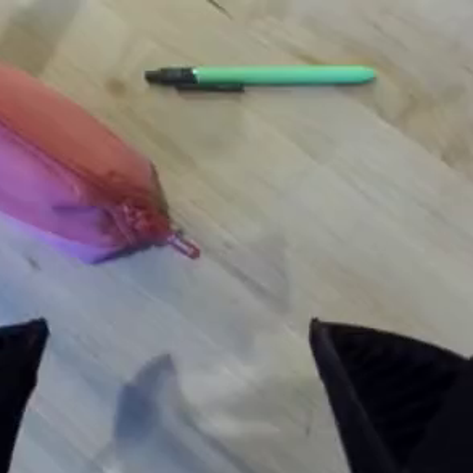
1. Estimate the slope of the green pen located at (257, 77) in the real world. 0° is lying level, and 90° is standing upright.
0°
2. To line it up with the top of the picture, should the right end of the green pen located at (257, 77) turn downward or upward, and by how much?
turn it downward by 2°
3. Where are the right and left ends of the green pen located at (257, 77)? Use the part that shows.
(375, 73) and (145, 80)
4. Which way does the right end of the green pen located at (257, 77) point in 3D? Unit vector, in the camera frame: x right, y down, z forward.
x=1.00, y=0.00, z=-0.01
